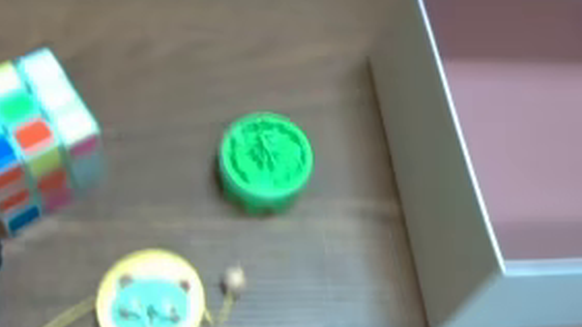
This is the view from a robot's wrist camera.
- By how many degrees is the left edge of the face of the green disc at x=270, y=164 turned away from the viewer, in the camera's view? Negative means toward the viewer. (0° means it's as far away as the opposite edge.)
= -9
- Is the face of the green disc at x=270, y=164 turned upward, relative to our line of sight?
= Yes.
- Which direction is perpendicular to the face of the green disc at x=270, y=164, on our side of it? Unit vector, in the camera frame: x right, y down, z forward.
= (0.17, -0.46, -0.87)
